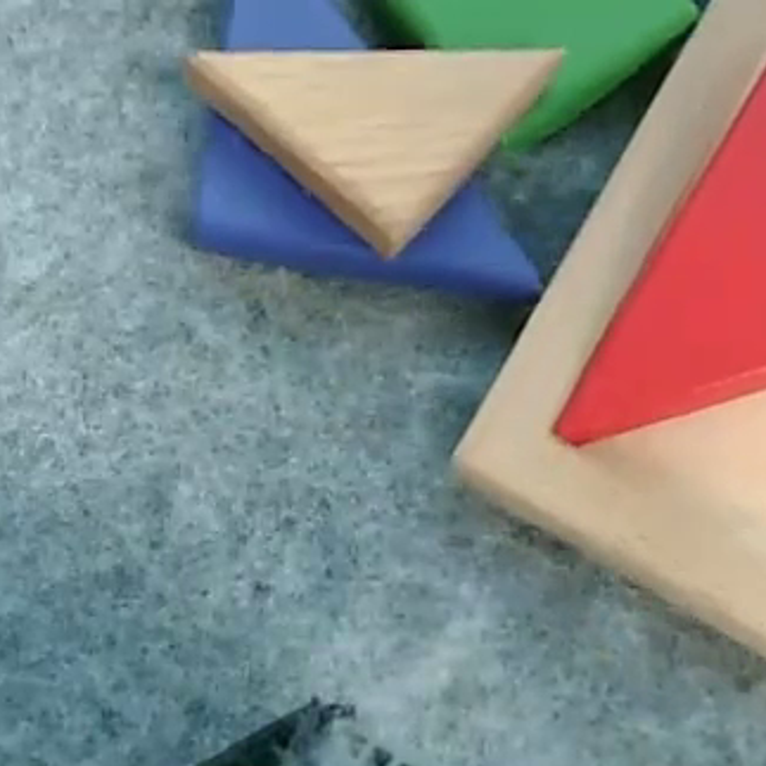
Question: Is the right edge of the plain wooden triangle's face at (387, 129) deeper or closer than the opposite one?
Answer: Deeper.

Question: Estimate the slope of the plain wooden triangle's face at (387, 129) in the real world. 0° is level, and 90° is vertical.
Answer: 7 deg.

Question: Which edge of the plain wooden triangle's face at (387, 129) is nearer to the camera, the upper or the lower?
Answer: Lower.

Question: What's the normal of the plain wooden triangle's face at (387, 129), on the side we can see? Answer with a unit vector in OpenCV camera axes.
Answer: [0.21, -0.28, -0.94]

